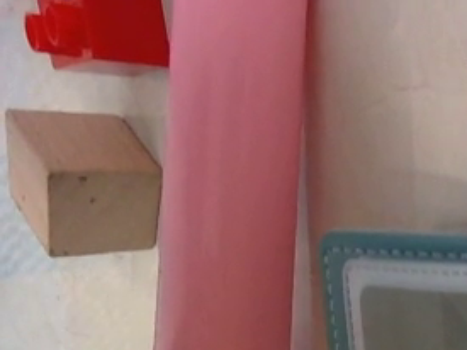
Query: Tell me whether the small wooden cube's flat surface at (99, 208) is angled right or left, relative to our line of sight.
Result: Right.
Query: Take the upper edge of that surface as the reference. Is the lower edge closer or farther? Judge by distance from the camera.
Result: Farther.
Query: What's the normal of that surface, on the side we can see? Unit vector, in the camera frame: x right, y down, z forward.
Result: x=0.42, y=0.53, z=-0.73
